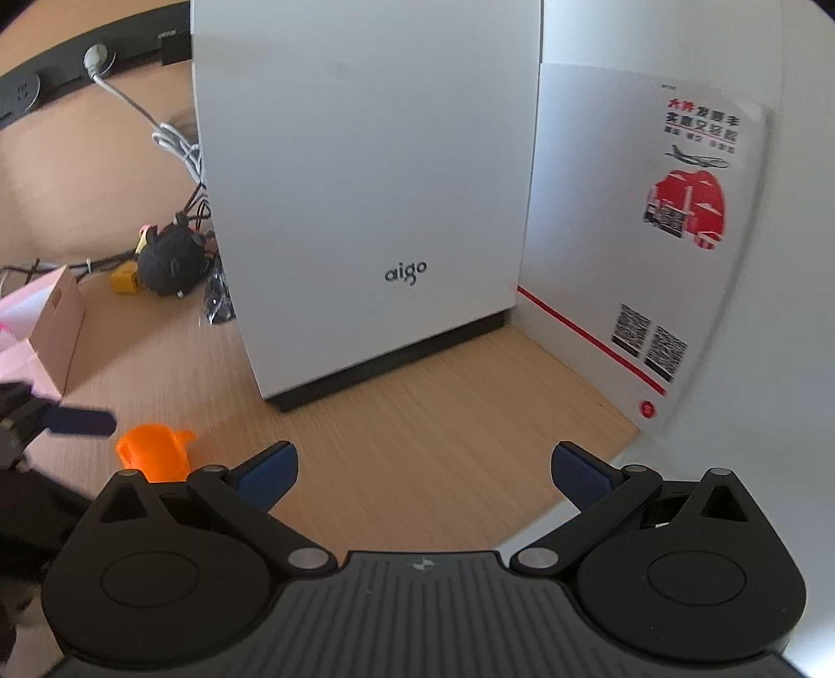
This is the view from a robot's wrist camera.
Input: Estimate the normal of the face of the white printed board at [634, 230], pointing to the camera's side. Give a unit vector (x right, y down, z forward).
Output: (-0.85, 0.29, -0.43)
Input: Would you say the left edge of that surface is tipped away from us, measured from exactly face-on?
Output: Yes
